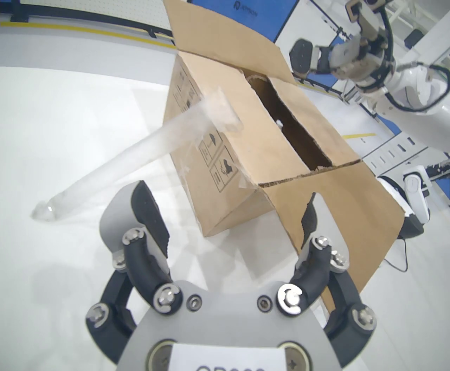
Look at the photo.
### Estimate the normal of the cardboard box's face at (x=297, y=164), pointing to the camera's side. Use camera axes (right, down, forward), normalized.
(0.41, -0.50, -0.76)

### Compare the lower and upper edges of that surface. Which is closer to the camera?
the lower edge

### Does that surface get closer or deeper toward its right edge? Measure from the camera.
deeper

